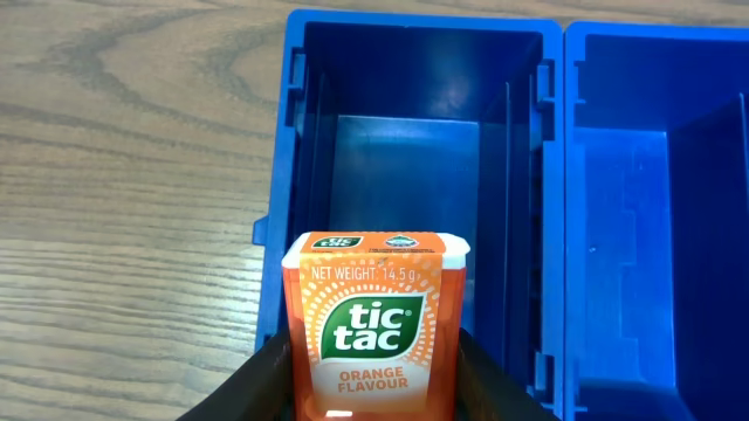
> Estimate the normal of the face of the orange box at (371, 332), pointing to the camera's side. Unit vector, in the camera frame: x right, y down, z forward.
x=-0.02, y=0.24, z=-0.97
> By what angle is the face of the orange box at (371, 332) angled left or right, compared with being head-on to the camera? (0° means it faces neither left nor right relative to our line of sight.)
left by 2 degrees
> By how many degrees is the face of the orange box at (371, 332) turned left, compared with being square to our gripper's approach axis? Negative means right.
-2
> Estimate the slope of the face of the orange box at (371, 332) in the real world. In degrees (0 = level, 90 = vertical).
22 degrees
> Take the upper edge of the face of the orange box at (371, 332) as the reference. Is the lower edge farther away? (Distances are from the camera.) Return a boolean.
true
